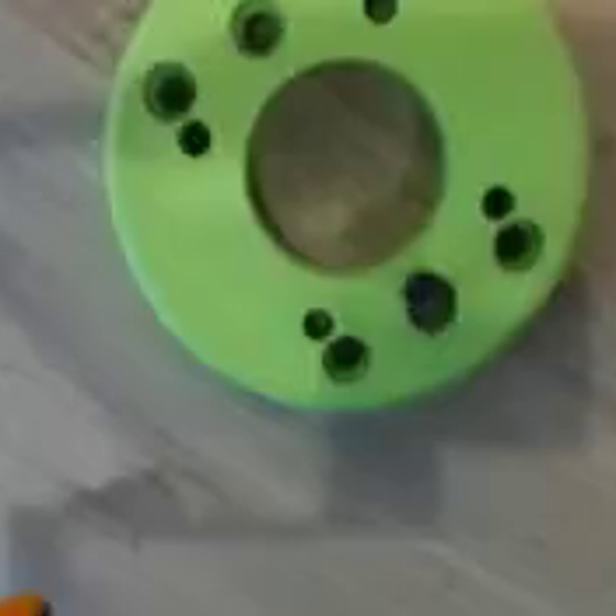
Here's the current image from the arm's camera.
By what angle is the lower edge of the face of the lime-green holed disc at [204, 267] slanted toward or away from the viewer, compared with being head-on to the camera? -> away by 6 degrees
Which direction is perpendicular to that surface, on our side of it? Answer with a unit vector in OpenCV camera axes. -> [0.03, 0.13, -0.99]
